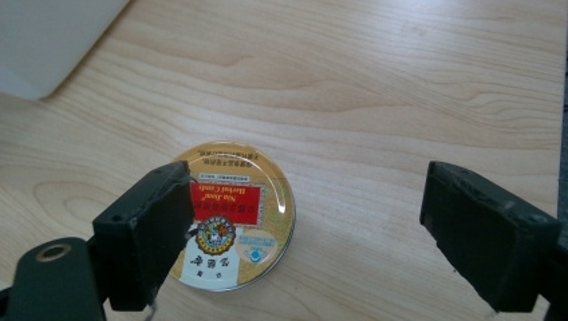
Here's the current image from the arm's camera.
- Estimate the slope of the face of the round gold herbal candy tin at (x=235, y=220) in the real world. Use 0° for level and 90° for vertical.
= 1 degree
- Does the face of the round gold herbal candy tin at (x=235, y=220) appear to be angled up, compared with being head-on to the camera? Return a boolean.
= true
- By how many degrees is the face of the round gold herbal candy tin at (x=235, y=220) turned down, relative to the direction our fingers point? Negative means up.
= -38
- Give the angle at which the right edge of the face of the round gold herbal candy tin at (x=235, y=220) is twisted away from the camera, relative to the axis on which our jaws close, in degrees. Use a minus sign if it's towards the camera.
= -2
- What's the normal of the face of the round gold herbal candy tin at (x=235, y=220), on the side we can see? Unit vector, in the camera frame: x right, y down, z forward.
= [-0.02, -0.35, -0.94]
